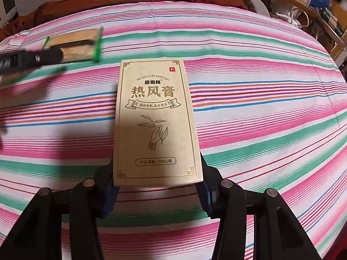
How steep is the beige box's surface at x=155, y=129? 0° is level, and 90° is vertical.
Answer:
1°
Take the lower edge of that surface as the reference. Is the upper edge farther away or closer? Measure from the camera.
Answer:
farther away
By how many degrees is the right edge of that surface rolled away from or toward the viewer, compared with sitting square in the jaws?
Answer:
toward by 1°
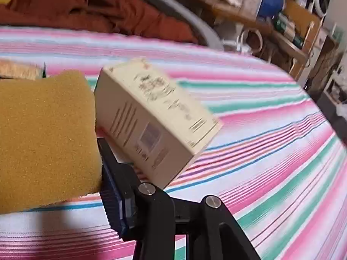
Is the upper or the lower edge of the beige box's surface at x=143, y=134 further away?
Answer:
lower
